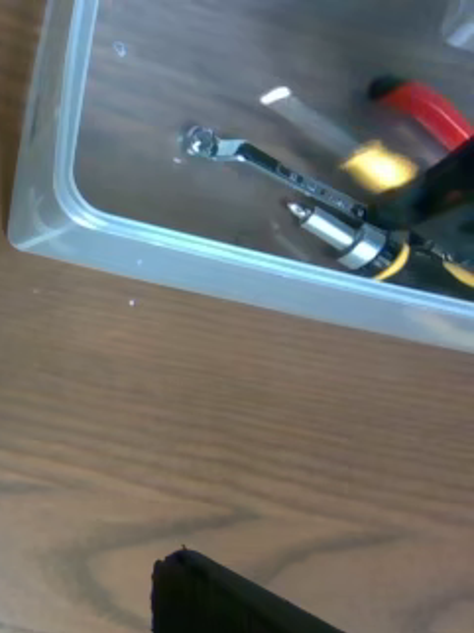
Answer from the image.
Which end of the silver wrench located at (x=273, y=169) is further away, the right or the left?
The right end
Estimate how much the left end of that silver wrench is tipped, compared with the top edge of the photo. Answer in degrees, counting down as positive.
-25
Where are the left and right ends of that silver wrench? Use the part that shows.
(x=187, y=130) and (x=369, y=213)
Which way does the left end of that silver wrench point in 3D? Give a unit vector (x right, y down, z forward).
[-0.78, -0.42, -0.46]
